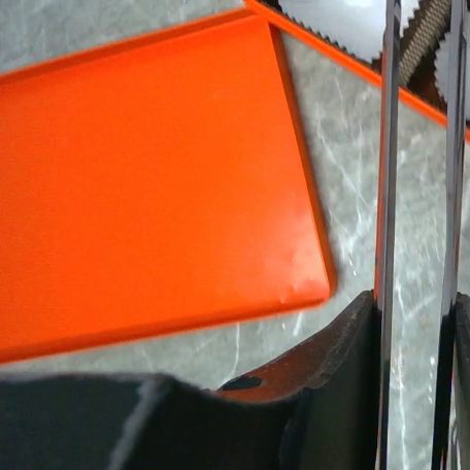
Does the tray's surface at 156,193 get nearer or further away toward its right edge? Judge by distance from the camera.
nearer
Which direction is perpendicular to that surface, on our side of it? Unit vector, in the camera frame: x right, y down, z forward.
[-0.52, 0.10, -0.85]
